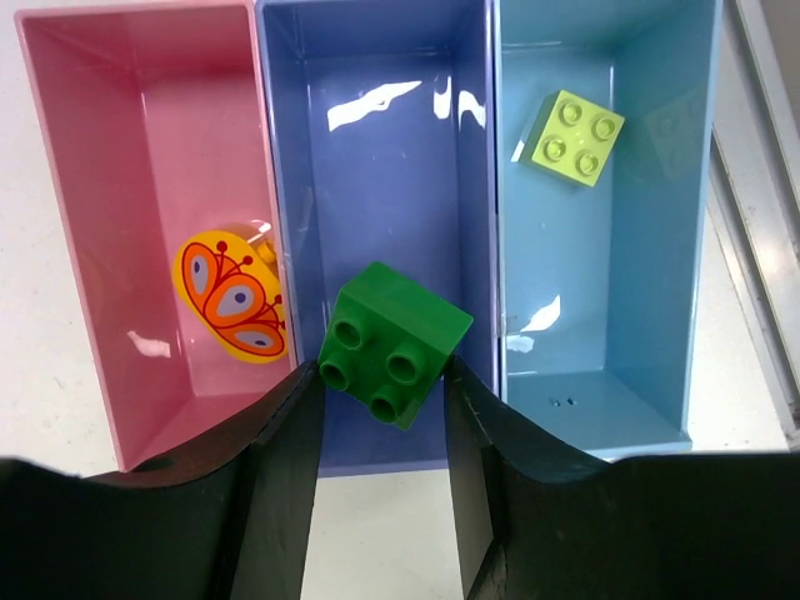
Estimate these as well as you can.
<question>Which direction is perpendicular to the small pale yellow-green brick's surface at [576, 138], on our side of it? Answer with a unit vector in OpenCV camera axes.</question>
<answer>x=0.03, y=0.23, z=-0.97</answer>
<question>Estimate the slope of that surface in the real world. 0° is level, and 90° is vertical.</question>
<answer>1°.</answer>
